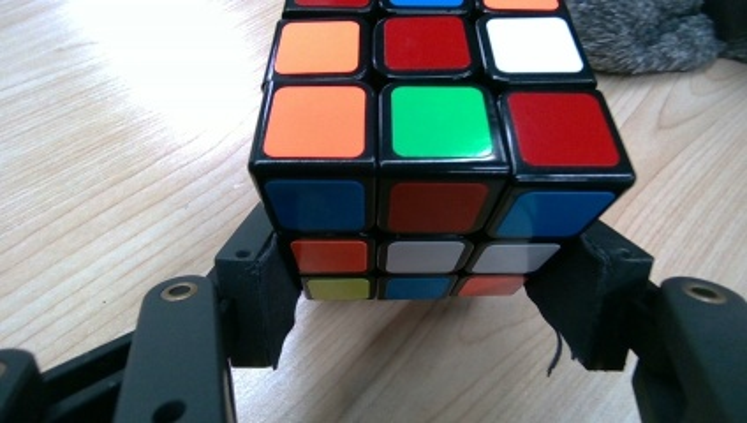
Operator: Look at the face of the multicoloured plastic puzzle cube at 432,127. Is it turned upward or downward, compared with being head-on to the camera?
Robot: upward
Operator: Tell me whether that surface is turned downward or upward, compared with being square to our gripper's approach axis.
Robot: upward
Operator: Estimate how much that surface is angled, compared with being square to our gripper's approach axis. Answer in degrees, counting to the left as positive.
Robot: -1
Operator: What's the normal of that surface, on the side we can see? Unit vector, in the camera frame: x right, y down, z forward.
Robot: (0.02, -0.41, -0.91)
